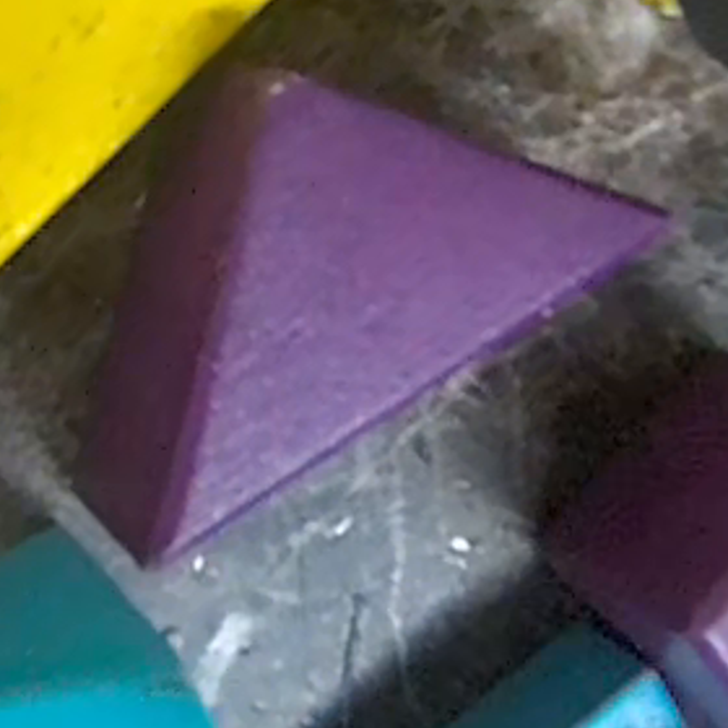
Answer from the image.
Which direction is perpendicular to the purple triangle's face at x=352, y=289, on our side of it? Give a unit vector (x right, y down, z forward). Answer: x=0.37, y=0.18, z=-0.91
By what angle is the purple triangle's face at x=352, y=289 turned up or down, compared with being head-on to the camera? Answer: 9° down.
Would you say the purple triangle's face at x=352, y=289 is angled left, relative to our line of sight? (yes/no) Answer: No.
